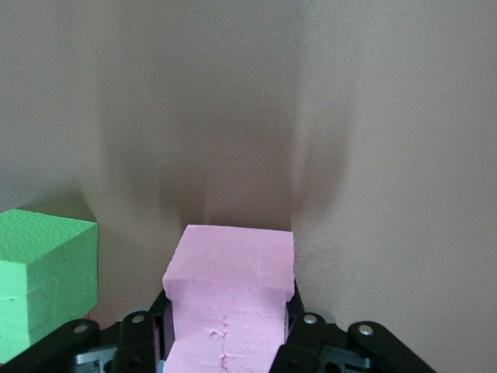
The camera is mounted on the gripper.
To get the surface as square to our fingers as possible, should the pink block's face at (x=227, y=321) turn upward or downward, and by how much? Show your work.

Normal (right, down, forward): (-0.03, 0.23, -0.97)
Fingers: (0.01, -0.08, 1.00)
Result: Turn it up by 9°

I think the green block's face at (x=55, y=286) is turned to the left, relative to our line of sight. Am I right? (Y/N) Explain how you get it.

Normal (right, down, forward): (0.99, 0.15, -0.07)
Result: N

